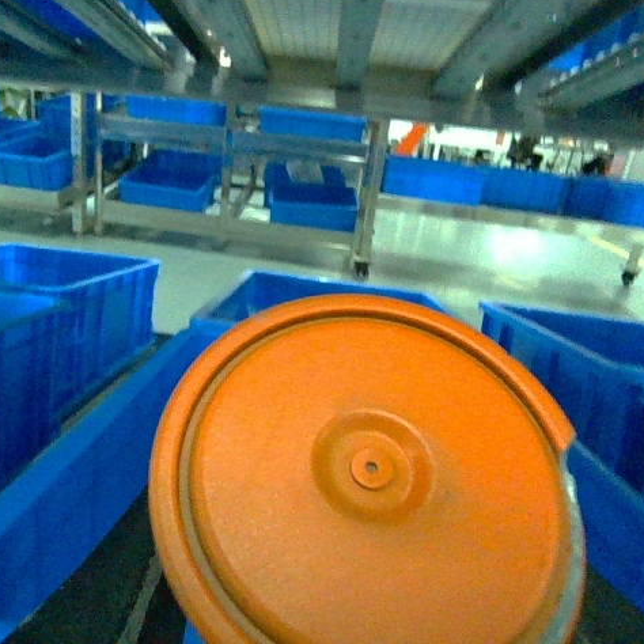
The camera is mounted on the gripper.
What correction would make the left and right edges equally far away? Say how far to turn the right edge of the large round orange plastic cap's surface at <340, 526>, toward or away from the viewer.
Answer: Turn it toward the viewer by 10°.
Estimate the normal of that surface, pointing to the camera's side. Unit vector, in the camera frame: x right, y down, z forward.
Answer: (0.14, -0.28, -0.95)
